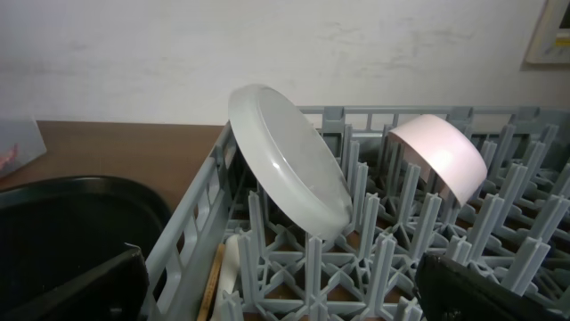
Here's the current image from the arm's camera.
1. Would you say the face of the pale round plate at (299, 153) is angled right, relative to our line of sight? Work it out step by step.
Normal (right, down, forward): (0.77, -0.53, -0.36)
Result: yes
